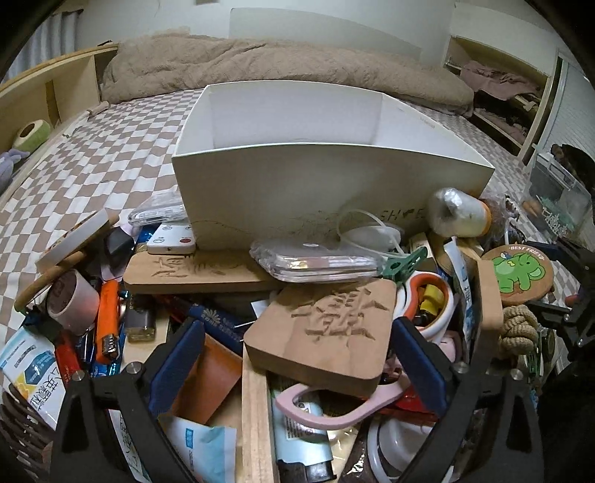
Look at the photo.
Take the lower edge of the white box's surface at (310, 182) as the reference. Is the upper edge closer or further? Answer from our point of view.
Closer.
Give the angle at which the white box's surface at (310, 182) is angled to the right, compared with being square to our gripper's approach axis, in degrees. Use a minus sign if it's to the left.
16
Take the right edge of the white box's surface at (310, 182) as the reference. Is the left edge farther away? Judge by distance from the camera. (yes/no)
No.
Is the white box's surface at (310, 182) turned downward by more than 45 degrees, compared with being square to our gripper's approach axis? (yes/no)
No.
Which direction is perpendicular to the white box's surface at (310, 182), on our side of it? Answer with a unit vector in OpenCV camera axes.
[0.25, 0.70, -0.67]
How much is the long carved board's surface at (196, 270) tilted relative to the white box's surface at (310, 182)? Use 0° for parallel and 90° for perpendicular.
74 degrees.
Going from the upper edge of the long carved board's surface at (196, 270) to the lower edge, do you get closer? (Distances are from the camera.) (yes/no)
Yes.
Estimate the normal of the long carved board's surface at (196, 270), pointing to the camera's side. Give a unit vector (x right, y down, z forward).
[0.17, -0.87, -0.46]
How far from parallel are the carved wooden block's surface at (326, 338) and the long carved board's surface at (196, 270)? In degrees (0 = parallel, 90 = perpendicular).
14 degrees.
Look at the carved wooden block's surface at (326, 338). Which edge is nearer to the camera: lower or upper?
Lower.
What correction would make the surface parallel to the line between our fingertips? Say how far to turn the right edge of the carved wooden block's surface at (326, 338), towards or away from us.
Turn it away from us by 5 degrees.
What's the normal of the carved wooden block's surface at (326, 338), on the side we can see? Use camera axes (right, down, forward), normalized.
[-0.08, -0.89, -0.44]
